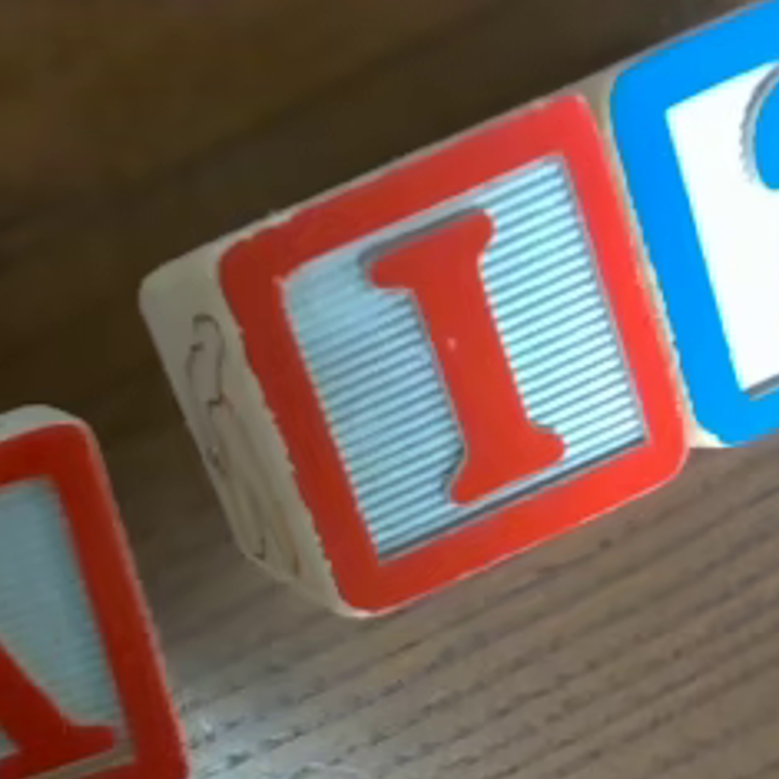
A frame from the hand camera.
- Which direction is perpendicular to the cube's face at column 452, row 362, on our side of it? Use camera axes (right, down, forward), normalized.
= [0.38, 0.03, -0.93]
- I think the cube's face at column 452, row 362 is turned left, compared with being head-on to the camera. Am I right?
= no
